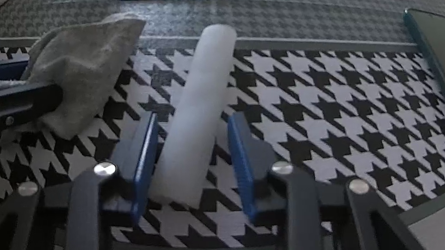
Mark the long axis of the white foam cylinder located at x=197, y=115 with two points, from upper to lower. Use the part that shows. x=221, y=24 and x=171, y=204
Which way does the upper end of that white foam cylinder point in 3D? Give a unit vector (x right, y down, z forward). [0.18, -0.88, 0.44]
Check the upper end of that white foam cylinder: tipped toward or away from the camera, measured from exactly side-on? away
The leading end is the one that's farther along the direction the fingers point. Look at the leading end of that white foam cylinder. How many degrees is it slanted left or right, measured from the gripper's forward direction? right by 17°
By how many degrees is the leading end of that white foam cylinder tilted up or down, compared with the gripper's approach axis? up by 34°
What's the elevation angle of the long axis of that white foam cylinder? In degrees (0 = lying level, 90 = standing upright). 1°
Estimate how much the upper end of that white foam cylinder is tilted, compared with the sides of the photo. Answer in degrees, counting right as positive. 16
